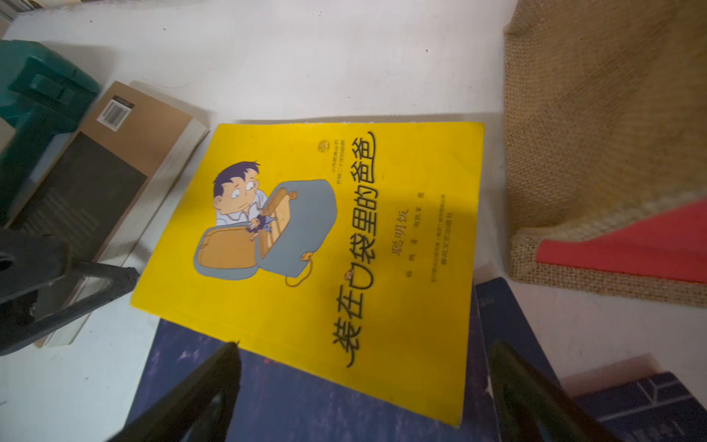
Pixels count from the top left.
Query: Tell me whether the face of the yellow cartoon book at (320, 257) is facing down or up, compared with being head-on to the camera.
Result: up
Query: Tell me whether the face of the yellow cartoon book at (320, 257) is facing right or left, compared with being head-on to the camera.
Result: left
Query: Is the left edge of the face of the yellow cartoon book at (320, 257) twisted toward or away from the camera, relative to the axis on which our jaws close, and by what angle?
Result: 15 degrees away
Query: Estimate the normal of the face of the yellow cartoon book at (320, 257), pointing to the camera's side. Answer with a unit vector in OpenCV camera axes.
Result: (-0.28, -0.35, -0.89)
